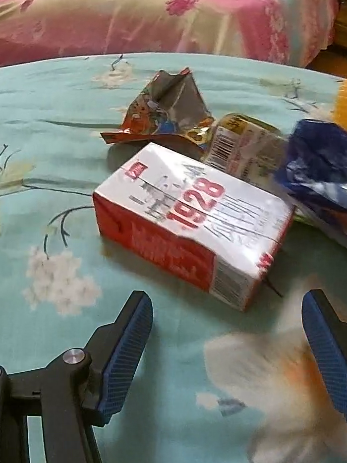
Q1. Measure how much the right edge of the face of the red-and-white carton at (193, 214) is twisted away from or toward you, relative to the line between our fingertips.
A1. 6° away from me

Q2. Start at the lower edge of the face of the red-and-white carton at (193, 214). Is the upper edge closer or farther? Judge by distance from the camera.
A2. farther

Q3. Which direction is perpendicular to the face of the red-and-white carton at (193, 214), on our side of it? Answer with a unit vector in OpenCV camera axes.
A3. x=-0.01, y=-0.61, z=-0.79

